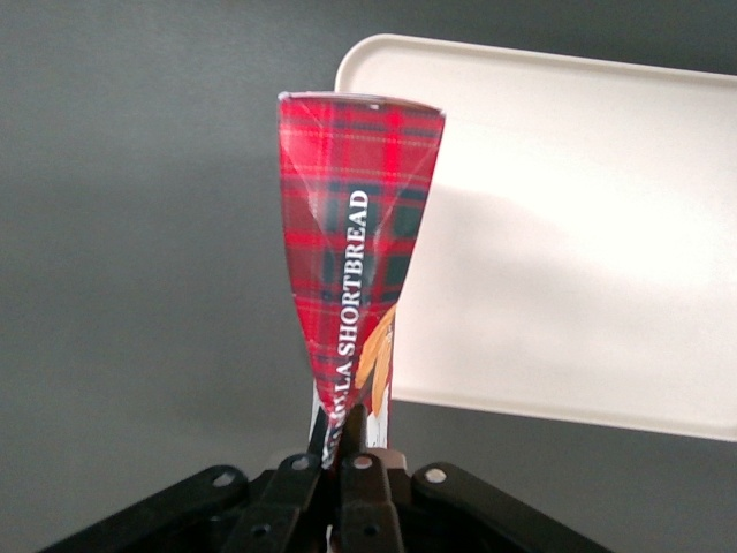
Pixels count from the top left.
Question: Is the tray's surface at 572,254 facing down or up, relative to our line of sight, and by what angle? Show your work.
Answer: Normal (right, down, forward): [-0.06, 0.22, -0.97]
Result: 11° down.

